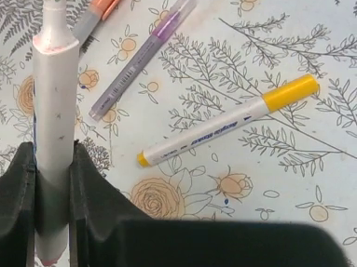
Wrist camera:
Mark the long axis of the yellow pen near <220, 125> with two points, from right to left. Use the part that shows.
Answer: <317, 82> and <138, 163>
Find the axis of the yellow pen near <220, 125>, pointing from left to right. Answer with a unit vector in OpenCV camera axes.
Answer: (0.89, -0.44, -0.16)
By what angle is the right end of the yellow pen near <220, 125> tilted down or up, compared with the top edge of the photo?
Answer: 24 deg up
